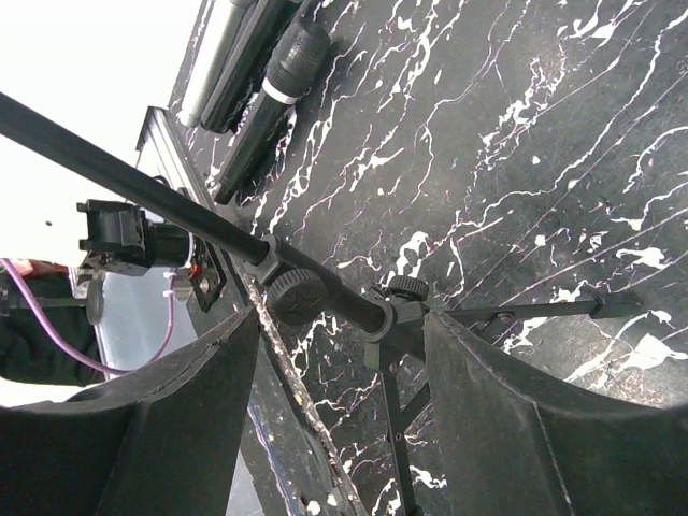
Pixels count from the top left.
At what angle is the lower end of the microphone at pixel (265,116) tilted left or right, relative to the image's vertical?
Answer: Left by 29 deg.
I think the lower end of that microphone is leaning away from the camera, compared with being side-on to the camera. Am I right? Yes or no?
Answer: Yes.
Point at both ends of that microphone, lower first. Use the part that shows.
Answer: (218,203) and (317,23)
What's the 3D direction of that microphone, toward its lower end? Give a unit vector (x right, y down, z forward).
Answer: [-0.54, 0.55, 0.64]
